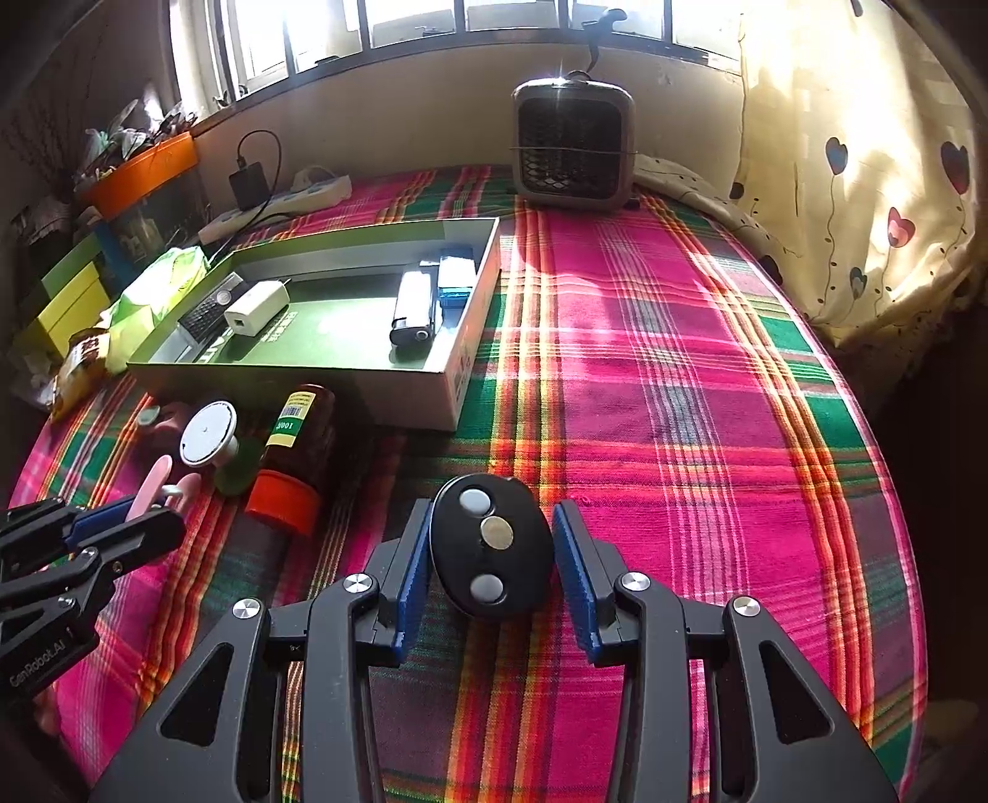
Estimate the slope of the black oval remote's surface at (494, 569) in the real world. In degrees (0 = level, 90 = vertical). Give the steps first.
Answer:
Normal (right, down, forward): x=0.19, y=-0.45, z=-0.87
Up: x=-0.06, y=-0.66, z=-0.75
Result: 20°
